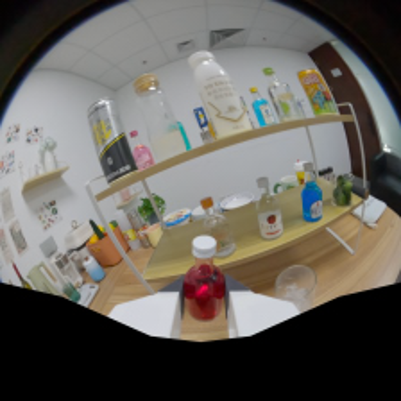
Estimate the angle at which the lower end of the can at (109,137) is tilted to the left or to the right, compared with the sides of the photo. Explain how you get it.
Ends: lower (122,176); upper (99,100)
Result: Right by 17°

